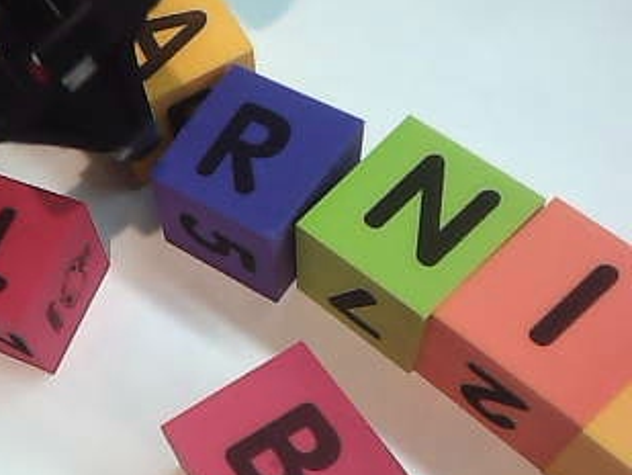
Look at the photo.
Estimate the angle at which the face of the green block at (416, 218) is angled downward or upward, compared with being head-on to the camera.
28 deg up

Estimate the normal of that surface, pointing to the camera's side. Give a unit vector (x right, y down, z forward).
(0.00, -0.45, -0.89)

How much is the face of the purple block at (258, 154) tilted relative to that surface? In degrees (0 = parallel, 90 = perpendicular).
1 deg

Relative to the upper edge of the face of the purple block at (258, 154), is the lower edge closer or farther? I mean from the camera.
closer

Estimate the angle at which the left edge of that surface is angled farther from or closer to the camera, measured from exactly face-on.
4 deg farther

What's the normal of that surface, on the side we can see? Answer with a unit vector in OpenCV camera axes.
(0.00, -0.44, -0.90)

